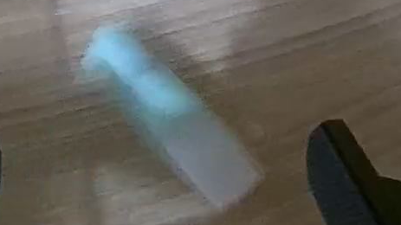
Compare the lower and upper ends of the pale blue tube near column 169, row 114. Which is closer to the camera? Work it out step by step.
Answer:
Ends: lower column 243, row 198; upper column 96, row 29
Axis, upper to lower (right, down, forward): [0.65, 0.73, -0.19]
Result: Lower.
